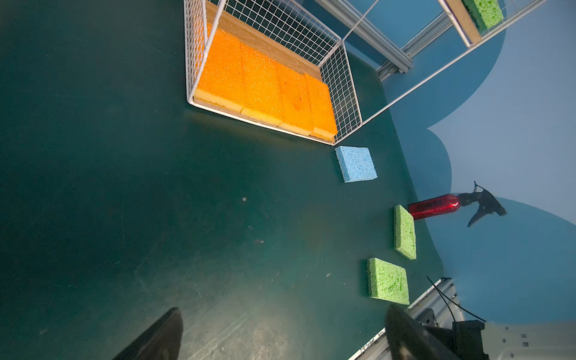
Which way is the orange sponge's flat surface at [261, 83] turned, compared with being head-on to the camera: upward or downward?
upward

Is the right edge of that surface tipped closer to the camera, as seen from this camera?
no

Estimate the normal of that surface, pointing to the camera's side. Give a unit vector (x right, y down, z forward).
[0.58, -0.35, -0.73]

